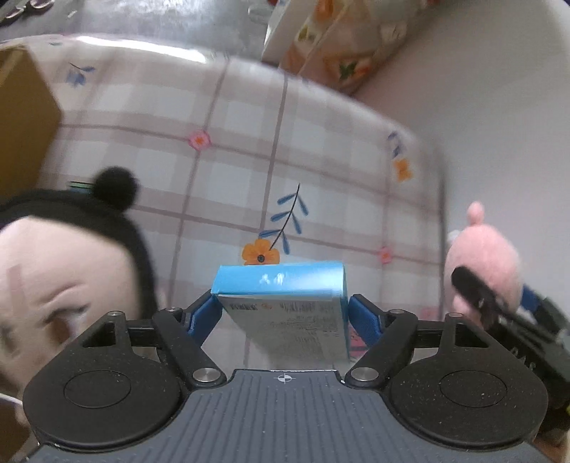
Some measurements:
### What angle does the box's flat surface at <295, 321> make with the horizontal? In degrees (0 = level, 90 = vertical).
52°

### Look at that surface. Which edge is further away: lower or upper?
lower

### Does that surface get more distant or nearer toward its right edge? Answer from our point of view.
nearer

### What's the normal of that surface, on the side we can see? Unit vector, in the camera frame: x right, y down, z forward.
[-0.13, 0.56, -0.81]

